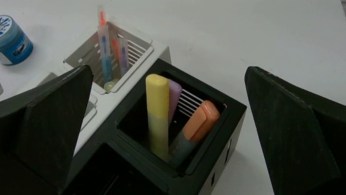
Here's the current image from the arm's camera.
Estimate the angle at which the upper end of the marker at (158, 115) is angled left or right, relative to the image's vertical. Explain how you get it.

Ends: upper (157, 73); lower (159, 161)
Result: 2 deg left

